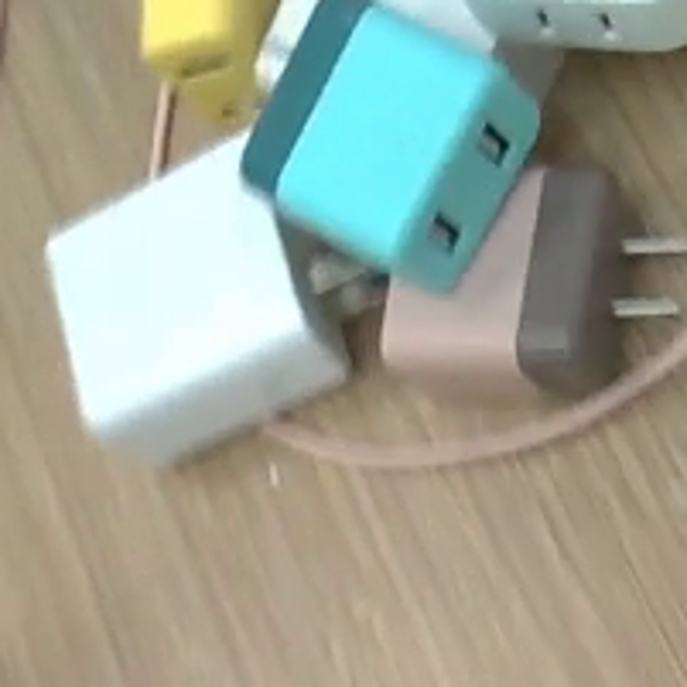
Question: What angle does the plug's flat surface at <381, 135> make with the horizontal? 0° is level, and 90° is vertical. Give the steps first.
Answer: Normal (right, down, forward): [-0.44, -0.30, -0.85]
Up: [-0.44, -0.35, -0.83]
Result: 3 deg

